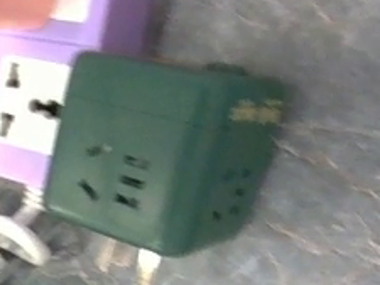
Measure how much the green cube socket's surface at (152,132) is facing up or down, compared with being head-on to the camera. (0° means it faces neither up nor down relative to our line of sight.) 0°.
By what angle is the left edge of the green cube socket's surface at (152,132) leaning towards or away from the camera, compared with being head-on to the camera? Away from the camera by 25°.
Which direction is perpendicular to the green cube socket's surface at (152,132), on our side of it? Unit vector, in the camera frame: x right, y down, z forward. (-0.38, 0.01, -0.93)
